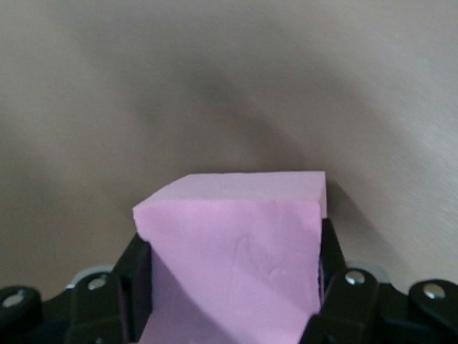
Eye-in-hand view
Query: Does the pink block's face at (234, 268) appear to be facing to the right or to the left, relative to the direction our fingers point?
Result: left
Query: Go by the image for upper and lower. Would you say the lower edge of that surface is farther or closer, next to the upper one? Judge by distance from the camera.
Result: farther
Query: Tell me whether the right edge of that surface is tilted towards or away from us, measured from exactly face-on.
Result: towards
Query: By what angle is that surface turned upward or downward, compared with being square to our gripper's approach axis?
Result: 11 degrees up
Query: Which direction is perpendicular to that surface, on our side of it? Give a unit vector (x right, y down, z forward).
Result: x=-0.25, y=0.13, z=-0.96
